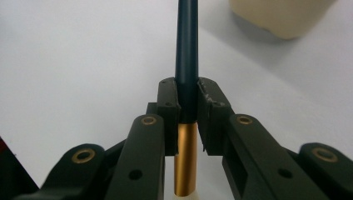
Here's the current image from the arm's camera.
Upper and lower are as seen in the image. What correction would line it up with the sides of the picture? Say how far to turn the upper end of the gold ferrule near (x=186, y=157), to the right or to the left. turn it 3° left
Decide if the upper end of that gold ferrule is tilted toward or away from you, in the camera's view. toward
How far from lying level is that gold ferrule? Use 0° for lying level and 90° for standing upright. 17°
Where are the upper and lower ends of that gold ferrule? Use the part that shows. (x=188, y=122) and (x=184, y=196)
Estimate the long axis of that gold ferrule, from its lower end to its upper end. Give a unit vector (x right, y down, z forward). [0.04, -0.99, -0.12]
